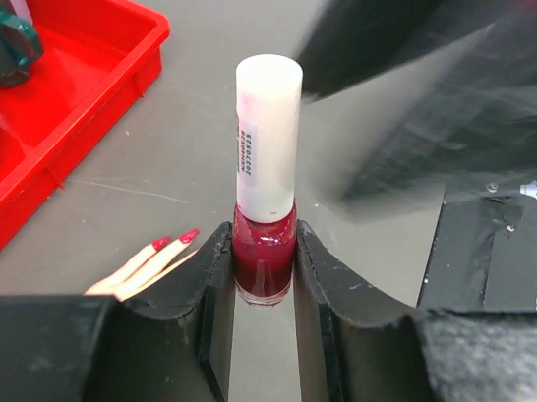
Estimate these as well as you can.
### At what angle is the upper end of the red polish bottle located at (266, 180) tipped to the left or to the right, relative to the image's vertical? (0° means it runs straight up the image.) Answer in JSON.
{"direction": "right", "degrees": 2}

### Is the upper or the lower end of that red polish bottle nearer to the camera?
The upper end.

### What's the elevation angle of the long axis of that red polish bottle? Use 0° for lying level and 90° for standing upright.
67 degrees.

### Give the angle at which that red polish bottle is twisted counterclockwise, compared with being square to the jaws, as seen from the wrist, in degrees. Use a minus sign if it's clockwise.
-2

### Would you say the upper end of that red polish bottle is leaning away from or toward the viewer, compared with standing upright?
Away.

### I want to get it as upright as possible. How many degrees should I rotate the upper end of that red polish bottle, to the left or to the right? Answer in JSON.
{"turn": "right", "degrees": 8}

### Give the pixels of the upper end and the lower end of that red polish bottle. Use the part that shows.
(271, 55) and (261, 306)

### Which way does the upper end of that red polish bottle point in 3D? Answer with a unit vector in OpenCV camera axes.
[0.03, -0.75, -0.66]

